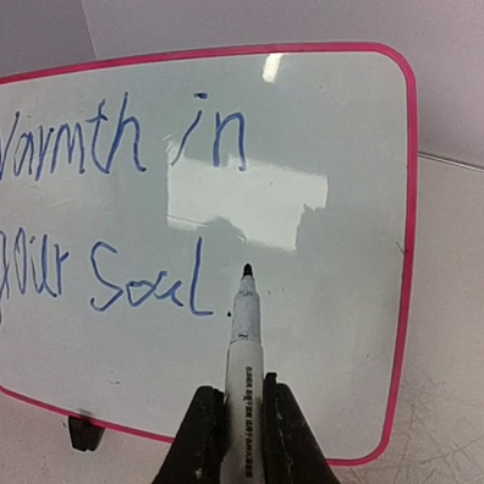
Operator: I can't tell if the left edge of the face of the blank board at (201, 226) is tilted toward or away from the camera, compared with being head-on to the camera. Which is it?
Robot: away from the camera
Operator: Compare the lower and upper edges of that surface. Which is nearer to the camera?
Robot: the upper edge
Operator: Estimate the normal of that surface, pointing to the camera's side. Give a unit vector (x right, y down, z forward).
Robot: (-0.22, 0.22, -0.95)
